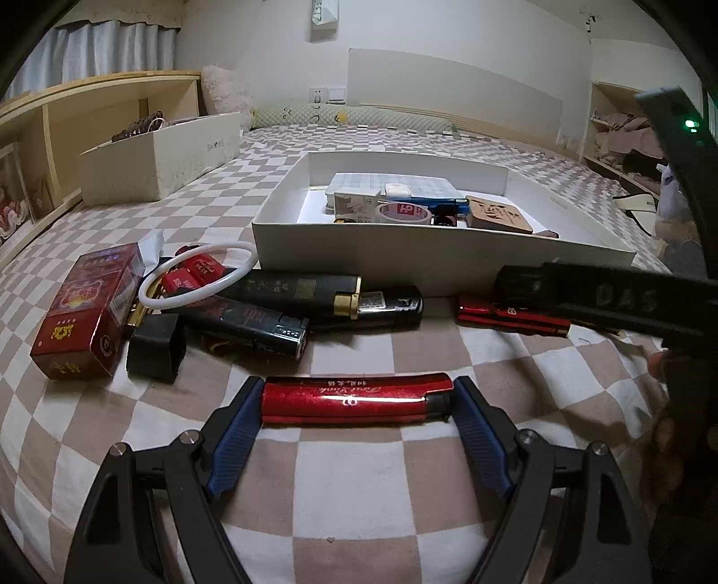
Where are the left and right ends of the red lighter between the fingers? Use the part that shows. (261, 399) and (453, 397)
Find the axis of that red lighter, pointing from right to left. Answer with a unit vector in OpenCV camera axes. [-1.00, -0.01, -0.05]
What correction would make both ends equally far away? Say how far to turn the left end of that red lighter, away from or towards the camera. turn it away from the camera by 3 degrees
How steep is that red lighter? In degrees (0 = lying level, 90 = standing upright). 0 degrees
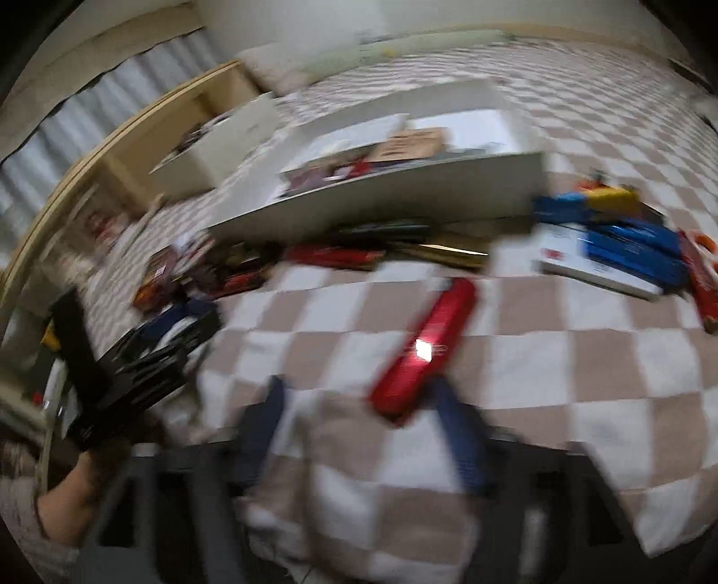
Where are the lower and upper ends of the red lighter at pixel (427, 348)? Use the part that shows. (381, 414) and (469, 279)
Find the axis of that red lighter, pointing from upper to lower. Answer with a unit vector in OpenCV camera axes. [-0.60, 0.70, -0.39]
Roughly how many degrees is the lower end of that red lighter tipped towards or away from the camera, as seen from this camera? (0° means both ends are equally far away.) towards the camera by 24 degrees
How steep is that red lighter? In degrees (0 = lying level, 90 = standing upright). 2 degrees
